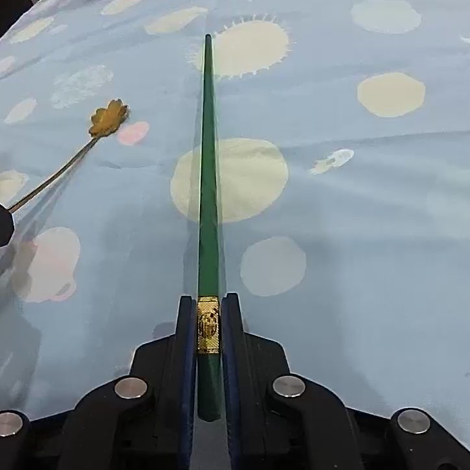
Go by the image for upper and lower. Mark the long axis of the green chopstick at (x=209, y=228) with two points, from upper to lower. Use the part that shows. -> (x=207, y=34) and (x=211, y=421)
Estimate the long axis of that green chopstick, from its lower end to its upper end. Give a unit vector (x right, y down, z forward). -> (-0.05, -0.77, 0.63)
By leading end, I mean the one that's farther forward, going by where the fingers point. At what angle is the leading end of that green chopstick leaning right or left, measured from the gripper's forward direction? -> 1 degree left.
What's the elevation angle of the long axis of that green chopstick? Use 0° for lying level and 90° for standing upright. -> 5 degrees.
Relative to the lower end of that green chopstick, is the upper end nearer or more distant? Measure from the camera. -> More distant.
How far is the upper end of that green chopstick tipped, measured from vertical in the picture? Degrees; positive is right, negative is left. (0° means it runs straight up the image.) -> -1
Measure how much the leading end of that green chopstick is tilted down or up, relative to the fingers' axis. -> 32 degrees up.
